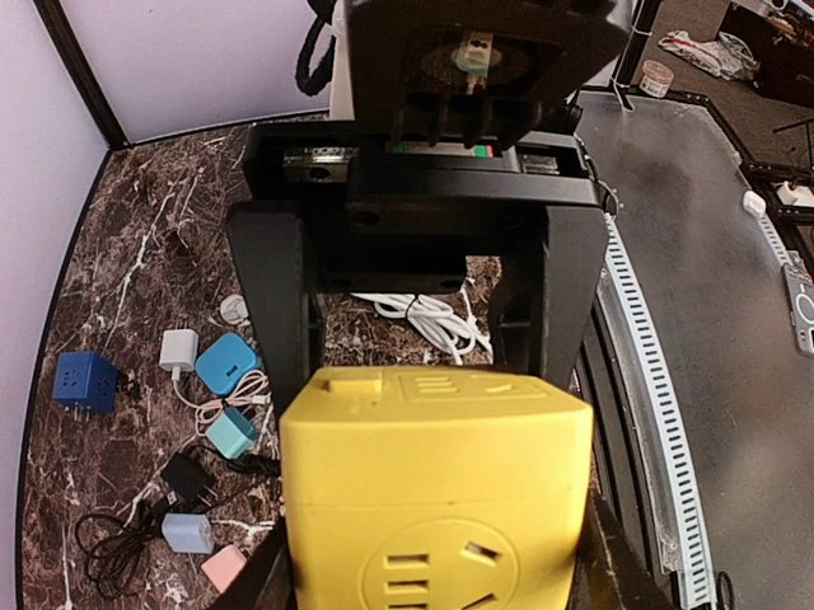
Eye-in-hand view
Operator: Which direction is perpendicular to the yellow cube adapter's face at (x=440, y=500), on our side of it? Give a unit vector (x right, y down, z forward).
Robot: x=0.08, y=0.02, z=-1.00
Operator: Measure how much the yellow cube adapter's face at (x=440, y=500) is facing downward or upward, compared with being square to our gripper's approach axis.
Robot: up by 22 deg
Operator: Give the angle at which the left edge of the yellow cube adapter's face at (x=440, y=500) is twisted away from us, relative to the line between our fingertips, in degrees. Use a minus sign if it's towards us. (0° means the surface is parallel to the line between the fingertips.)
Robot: -4
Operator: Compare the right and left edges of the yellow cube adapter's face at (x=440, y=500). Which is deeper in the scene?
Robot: right
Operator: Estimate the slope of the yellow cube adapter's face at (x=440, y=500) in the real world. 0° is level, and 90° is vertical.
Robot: 30 deg
